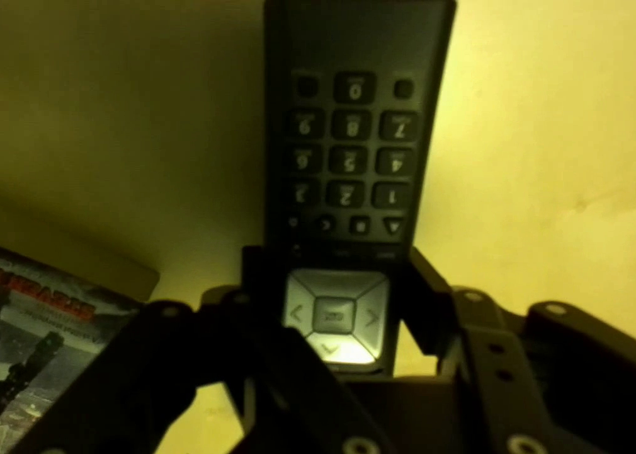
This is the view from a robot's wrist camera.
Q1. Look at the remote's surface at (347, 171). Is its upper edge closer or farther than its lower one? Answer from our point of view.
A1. closer

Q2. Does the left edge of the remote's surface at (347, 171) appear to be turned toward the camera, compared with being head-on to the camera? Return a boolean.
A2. true

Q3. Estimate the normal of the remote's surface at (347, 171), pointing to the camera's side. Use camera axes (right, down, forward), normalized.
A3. (0.09, 0.33, -0.94)

